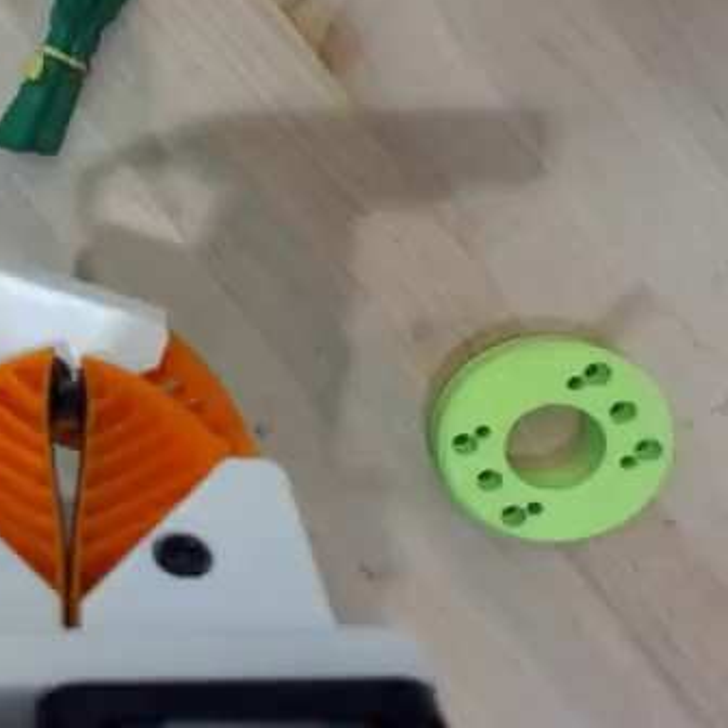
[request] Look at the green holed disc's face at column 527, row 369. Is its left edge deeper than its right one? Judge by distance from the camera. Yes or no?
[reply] No.
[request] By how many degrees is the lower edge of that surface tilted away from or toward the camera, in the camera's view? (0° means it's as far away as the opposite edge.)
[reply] 14 deg away from the camera.
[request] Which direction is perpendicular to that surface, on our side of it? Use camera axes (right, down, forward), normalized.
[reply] (0.15, 0.23, -0.96)
